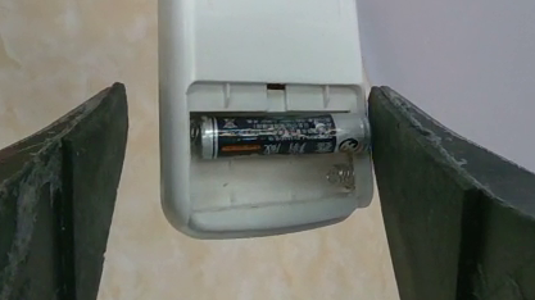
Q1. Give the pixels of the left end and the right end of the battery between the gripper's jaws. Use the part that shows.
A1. (191, 133) and (368, 135)

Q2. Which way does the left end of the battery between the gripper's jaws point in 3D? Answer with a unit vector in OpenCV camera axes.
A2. x=-0.91, y=0.00, z=-0.42

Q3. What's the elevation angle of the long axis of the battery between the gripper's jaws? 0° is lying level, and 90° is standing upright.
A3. 18°

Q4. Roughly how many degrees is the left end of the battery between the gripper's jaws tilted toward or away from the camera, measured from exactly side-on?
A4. 27° toward

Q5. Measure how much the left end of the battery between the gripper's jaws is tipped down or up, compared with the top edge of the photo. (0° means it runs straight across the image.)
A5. 1° up

